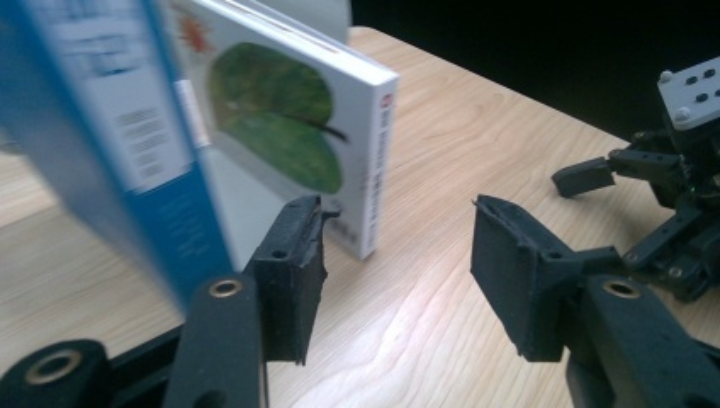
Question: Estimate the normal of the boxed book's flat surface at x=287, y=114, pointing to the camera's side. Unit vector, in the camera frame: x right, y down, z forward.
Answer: [-0.65, 0.52, -0.55]

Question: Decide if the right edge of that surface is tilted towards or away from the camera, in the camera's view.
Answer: Towards

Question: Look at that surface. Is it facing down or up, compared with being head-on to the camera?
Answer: Down

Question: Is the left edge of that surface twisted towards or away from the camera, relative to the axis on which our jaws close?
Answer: Away

